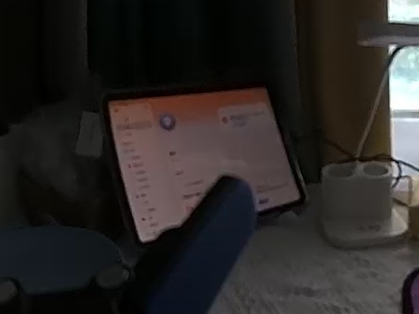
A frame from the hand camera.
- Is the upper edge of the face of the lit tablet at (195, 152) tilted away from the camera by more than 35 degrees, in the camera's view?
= No
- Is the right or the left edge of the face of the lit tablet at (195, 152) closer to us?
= Left
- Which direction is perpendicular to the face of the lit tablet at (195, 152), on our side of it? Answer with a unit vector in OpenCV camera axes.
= [0.37, -0.22, -0.90]
